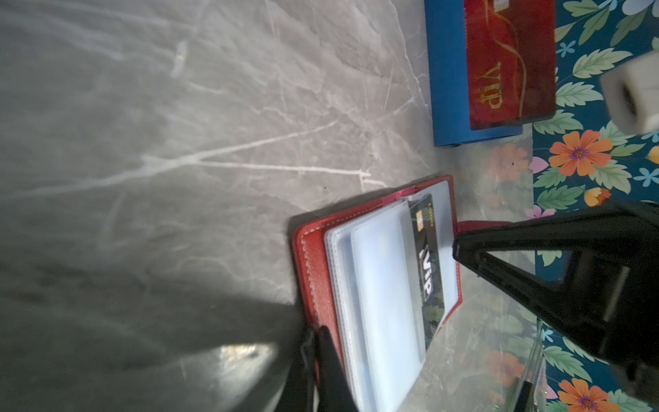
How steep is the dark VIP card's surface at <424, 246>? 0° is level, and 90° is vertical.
5 degrees

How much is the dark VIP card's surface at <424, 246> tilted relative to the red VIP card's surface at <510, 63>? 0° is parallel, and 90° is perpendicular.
64 degrees

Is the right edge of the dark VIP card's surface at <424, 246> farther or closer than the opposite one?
farther

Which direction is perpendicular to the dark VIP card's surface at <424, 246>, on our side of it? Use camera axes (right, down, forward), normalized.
x=0.69, y=-0.07, z=-0.72

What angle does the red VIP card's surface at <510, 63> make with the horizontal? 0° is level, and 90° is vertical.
62 degrees

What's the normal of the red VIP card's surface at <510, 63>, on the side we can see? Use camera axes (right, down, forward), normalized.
x=-0.33, y=0.16, z=-0.93

